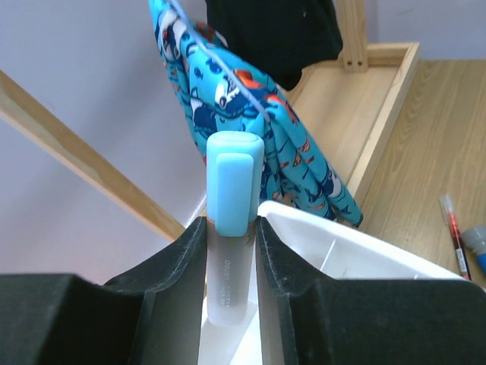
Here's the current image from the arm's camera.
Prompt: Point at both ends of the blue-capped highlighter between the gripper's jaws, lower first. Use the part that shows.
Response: column 225, row 326 and column 235, row 131

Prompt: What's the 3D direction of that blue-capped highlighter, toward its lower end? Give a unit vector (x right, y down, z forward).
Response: (-0.06, 0.91, 0.42)

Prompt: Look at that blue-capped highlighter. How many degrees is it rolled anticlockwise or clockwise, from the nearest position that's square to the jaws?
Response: 4 degrees clockwise

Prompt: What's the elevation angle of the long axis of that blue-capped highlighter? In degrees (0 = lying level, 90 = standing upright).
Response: 52 degrees

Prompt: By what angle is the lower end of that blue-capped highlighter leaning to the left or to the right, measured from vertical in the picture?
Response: 3 degrees left

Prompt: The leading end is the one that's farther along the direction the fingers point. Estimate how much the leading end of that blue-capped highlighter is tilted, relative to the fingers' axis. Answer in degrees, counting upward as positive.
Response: 65

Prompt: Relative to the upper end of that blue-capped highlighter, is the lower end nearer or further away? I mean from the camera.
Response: Further away

